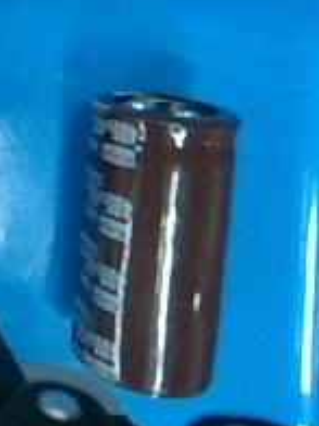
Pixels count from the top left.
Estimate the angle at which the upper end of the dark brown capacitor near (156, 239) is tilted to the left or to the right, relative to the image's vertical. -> 7° right.
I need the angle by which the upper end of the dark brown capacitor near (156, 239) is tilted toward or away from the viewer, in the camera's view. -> 20° toward.
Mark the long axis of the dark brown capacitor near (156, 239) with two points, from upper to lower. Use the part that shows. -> (173, 96) and (137, 390)
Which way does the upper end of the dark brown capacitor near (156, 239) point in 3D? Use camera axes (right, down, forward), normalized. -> x=0.15, y=-0.94, z=-0.30
